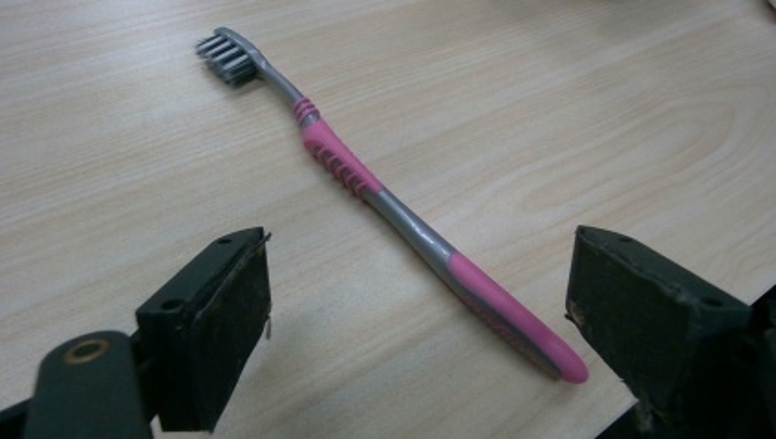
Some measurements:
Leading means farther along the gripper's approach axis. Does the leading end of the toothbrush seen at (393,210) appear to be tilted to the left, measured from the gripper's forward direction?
Yes.
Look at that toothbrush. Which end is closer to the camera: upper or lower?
Lower.
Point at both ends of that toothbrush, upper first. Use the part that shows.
(214,27) and (571,393)
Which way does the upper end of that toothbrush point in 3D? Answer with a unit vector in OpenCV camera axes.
[-0.66, -0.69, 0.30]
